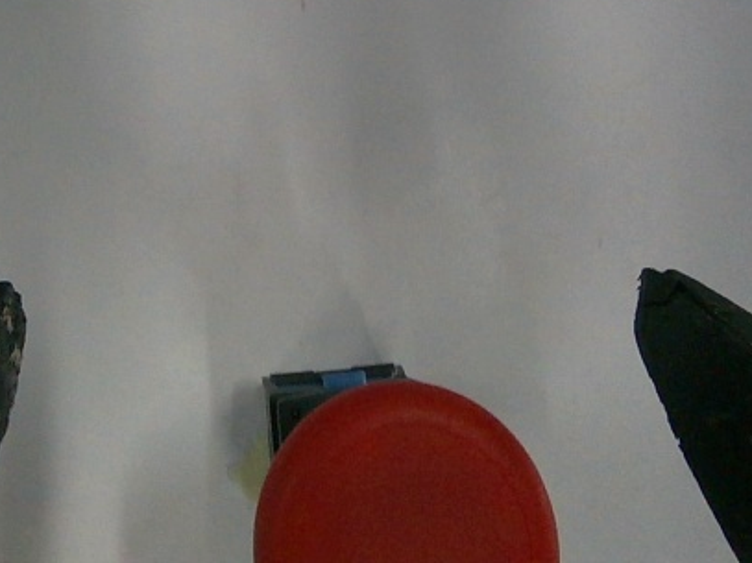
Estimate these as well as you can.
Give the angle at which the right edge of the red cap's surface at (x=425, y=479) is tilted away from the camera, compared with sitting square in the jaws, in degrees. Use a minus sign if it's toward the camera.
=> 16
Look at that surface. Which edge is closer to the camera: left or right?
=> left
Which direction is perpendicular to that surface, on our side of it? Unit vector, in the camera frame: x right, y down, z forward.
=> x=0.39, y=-0.07, z=-0.92
